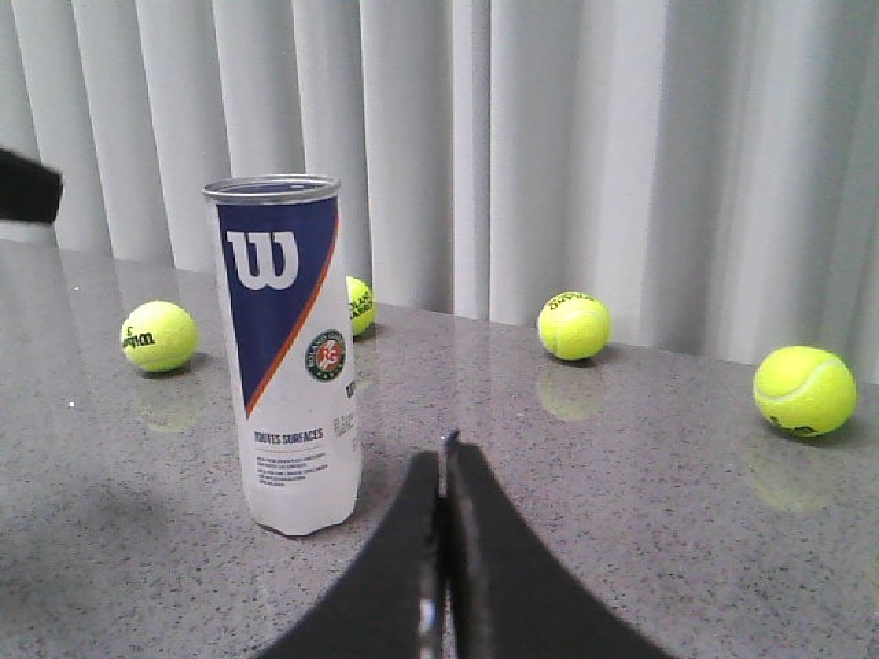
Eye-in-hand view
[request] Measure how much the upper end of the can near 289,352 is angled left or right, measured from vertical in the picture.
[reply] left by 7°
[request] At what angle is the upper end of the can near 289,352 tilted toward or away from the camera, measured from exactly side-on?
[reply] toward by 27°
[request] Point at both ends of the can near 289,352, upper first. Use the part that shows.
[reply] 268,175 and 310,533
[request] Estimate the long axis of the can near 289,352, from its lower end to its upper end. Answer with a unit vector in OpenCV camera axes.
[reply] (-0.02, -0.91, -0.41)
